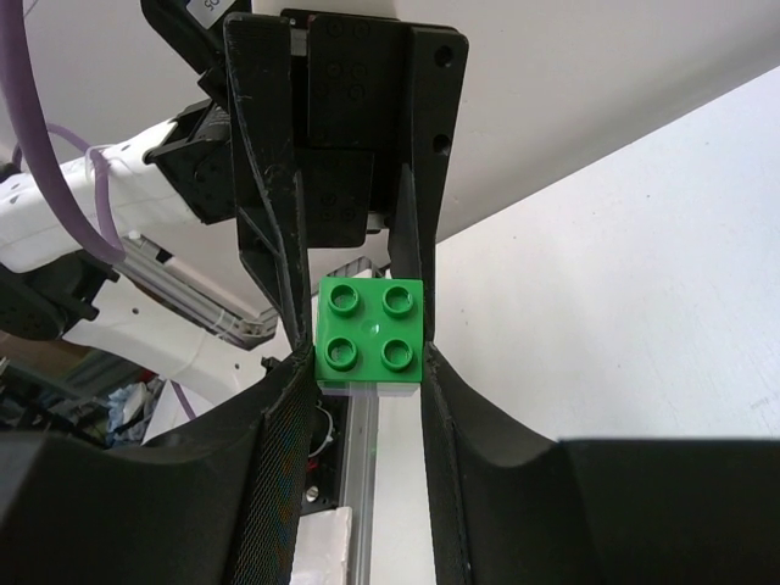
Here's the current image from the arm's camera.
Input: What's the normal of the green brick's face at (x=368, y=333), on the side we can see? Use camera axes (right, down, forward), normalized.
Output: [0.05, -0.37, -0.93]
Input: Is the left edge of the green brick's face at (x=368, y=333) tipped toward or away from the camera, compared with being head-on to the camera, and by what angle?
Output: 0 degrees.
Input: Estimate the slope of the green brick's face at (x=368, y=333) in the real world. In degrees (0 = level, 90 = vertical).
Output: 45 degrees.
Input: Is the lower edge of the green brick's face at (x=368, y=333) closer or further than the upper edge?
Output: Closer.
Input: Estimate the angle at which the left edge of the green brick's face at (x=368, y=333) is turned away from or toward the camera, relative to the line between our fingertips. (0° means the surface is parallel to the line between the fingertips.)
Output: 3 degrees toward.
